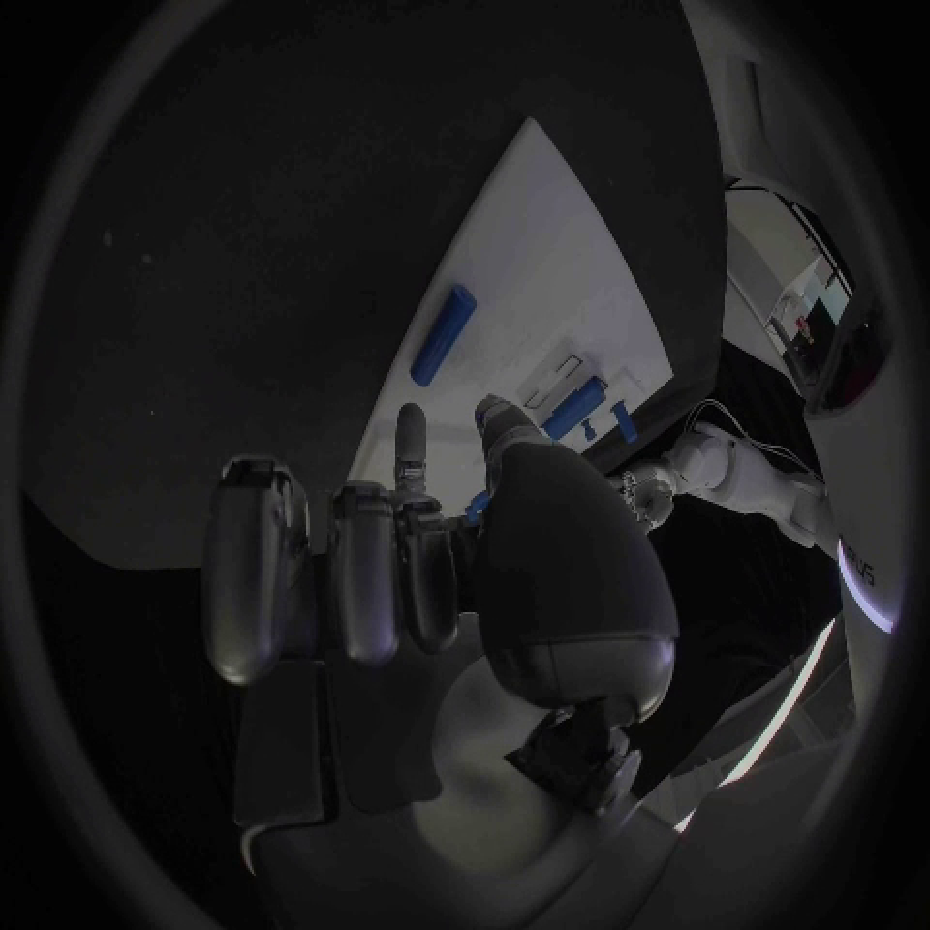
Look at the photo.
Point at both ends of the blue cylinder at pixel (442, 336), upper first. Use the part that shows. (468, 290) and (418, 382)
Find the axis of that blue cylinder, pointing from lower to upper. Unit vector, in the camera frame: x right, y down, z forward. [0.54, -0.51, -0.66]
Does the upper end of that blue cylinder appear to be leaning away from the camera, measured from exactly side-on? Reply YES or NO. NO
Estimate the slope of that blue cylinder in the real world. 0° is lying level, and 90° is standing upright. 0°
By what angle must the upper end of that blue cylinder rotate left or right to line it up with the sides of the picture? Turn it left by 28°
